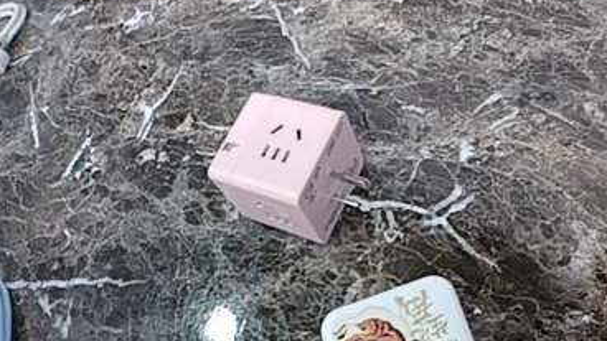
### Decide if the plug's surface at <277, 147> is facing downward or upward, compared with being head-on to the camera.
Up

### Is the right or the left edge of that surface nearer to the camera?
Right

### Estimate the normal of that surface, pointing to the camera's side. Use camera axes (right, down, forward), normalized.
[-0.28, -0.48, -0.83]

